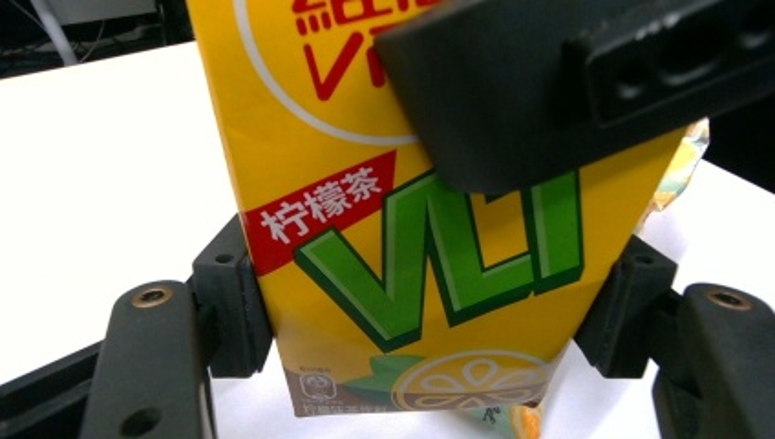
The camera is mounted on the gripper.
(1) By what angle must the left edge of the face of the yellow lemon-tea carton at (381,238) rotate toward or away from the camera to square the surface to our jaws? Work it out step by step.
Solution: Normal (right, down, forward): [0.04, 0.59, -0.80]
Line between the fingertips: [1.00, 0.00, 0.00]
Result: Turn it 2 deg away from the camera
